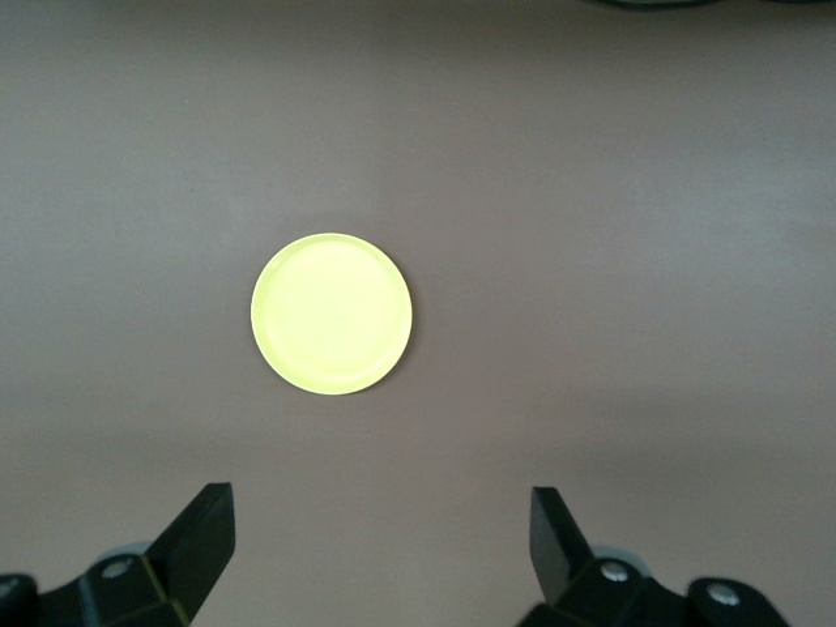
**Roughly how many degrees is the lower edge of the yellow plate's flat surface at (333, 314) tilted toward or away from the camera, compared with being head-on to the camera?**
3 deg away

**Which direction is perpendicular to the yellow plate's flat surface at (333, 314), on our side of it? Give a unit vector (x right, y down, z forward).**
(-0.05, 0.05, -1.00)

